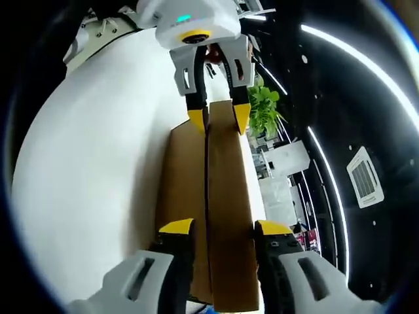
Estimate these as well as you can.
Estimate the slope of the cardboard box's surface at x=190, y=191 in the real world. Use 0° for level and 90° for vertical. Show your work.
Normal (right, down, forward): x=-0.57, y=-0.50, z=-0.65
Up: x=0.84, y=-0.33, z=-0.43
Result: 88°

